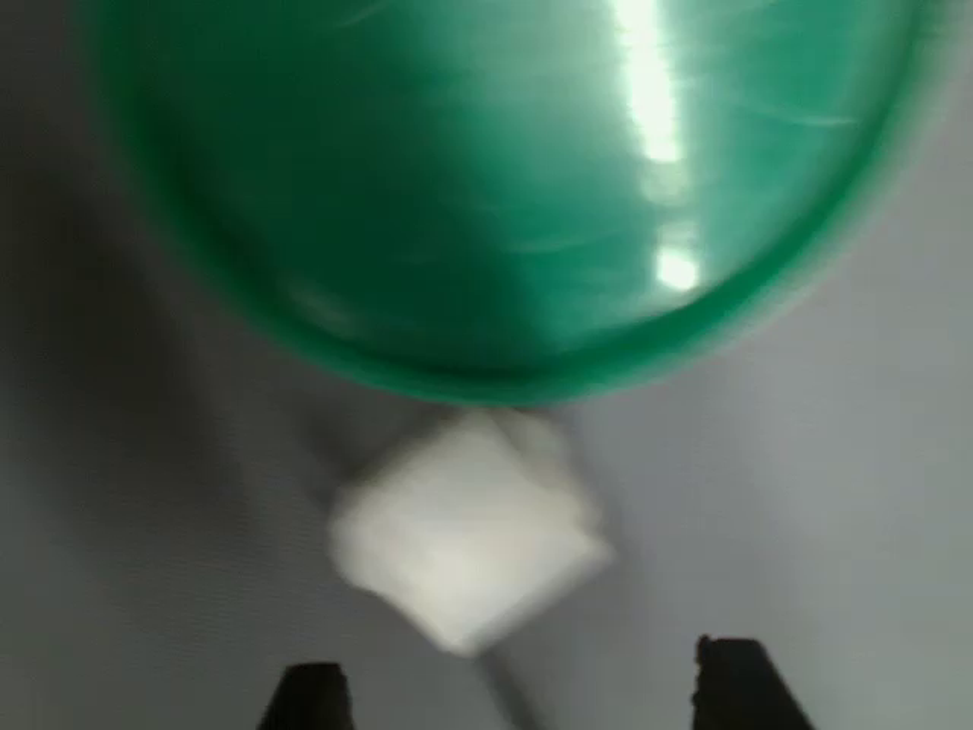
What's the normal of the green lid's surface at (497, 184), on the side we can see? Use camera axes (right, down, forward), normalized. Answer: [0.07, 0.41, -0.91]
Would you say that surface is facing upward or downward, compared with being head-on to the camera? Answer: Down.
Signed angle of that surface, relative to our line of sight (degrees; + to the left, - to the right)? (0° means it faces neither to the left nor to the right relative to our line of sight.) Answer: -5
